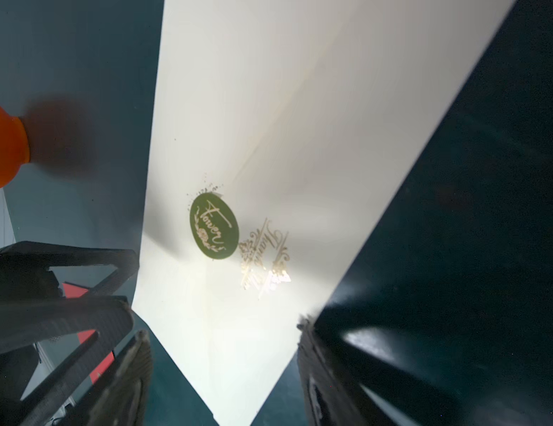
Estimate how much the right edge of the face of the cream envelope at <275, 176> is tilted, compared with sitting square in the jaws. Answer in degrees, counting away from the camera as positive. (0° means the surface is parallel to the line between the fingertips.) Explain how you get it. Normal (right, down, forward): x=-0.45, y=0.23, z=-0.86
Line between the fingertips: x=0.97, y=0.01, z=0.23
Result: -39
